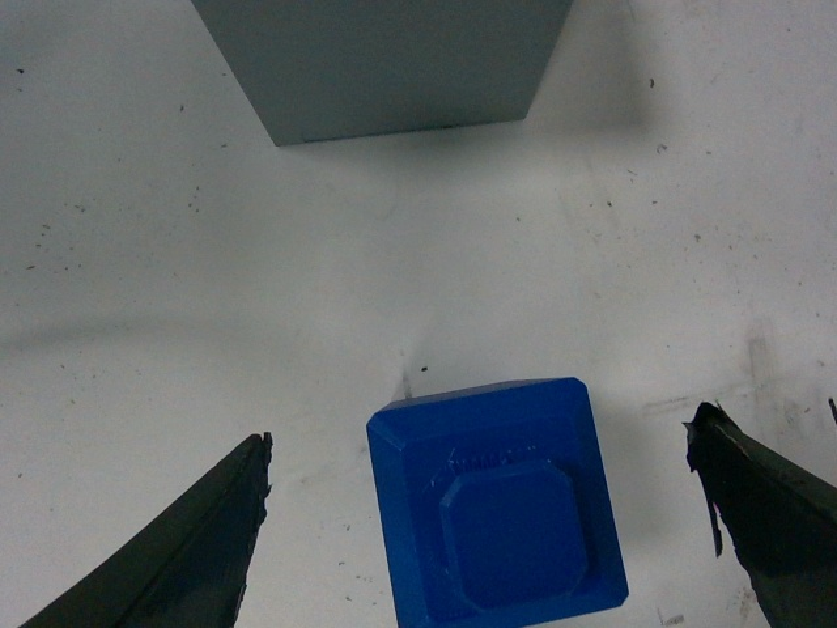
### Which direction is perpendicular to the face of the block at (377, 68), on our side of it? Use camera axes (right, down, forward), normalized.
x=0.14, y=0.98, z=-0.14

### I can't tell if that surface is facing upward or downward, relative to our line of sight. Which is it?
downward

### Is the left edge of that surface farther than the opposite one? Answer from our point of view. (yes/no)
no

